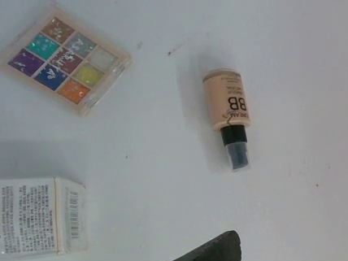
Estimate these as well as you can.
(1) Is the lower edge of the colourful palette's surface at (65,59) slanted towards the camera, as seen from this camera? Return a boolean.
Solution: true
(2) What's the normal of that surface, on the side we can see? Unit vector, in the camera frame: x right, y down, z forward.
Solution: [-0.06, -0.30, -0.95]
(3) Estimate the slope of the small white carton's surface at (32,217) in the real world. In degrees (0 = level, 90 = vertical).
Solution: 1°
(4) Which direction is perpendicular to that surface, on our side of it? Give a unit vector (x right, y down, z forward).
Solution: [-0.06, -0.24, -0.97]
